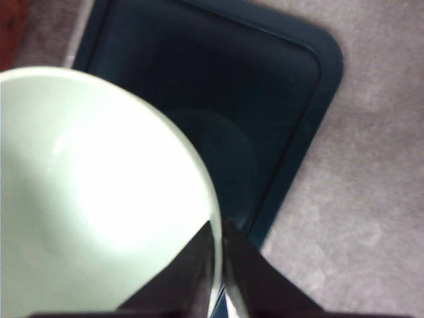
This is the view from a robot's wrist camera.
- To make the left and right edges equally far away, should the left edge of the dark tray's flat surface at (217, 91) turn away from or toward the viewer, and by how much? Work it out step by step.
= Normal (right, down, forward): [-0.24, 0.08, -0.97]
Result: turn it toward the viewer by 13 deg
